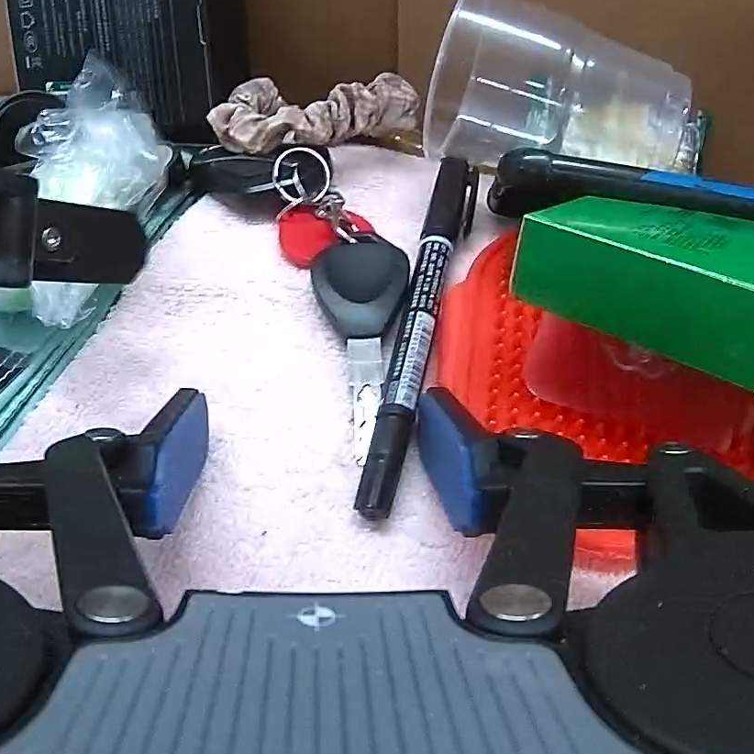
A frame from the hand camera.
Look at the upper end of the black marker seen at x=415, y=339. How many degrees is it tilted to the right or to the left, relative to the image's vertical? right by 14°
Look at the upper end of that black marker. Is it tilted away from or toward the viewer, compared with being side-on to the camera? away
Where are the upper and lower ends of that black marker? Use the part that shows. x=456, y=158 and x=366, y=518
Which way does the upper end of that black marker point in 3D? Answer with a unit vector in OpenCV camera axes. x=0.22, y=-0.75, z=0.62
